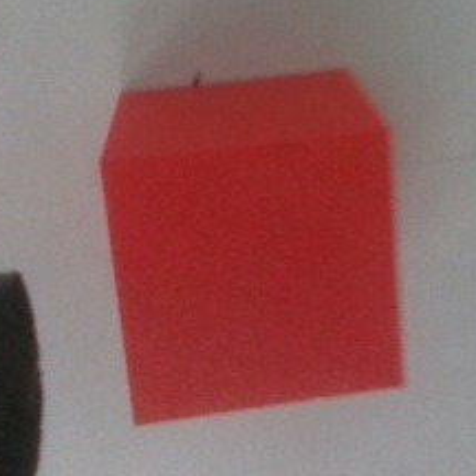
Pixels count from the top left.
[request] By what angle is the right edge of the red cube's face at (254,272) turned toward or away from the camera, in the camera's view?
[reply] Away by 8°.
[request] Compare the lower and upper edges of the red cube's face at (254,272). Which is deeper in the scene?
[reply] Lower.
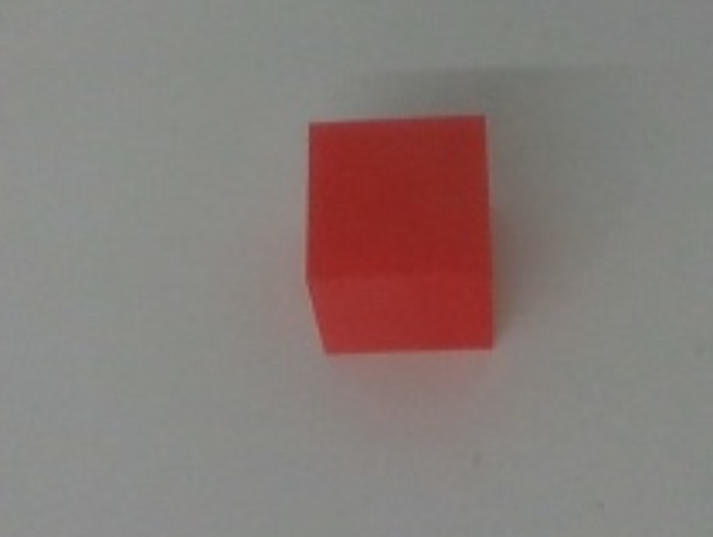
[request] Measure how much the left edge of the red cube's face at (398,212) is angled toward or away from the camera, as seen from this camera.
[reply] Away by 5°.
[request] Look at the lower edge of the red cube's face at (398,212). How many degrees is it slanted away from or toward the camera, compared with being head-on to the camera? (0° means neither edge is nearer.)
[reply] Toward by 31°.
